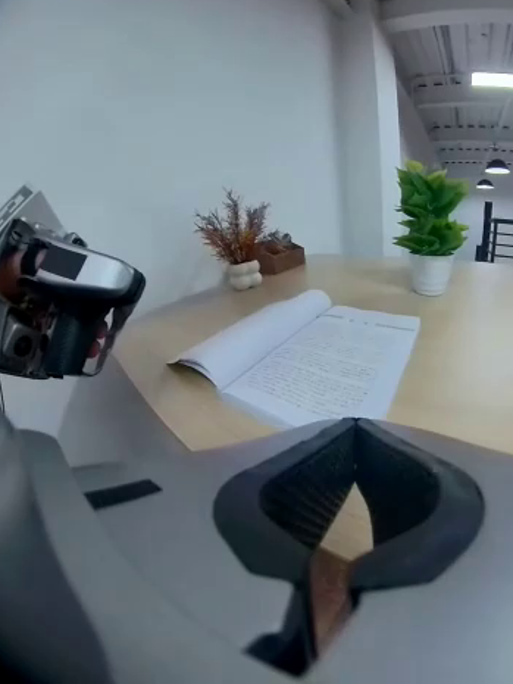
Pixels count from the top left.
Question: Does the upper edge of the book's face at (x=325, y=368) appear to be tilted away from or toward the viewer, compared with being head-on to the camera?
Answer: away

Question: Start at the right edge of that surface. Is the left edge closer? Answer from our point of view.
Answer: no

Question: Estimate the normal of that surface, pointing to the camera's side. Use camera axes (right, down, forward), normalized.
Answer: (-0.22, -0.85, -0.48)

